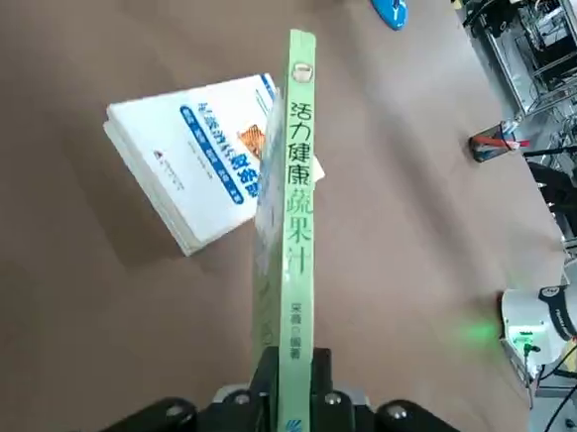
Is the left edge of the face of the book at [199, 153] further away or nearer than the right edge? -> nearer
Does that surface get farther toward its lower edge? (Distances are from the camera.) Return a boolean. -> false
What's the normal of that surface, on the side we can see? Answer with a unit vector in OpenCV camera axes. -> [0.55, -0.32, -0.78]
